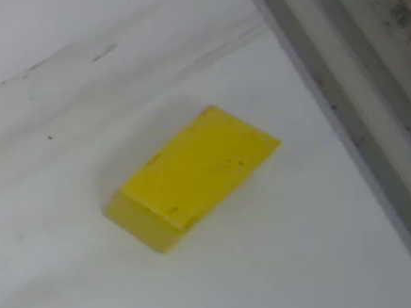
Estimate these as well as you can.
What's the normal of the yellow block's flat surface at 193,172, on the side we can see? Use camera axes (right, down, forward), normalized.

[0.26, -0.48, -0.84]

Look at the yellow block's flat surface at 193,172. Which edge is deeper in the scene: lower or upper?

upper

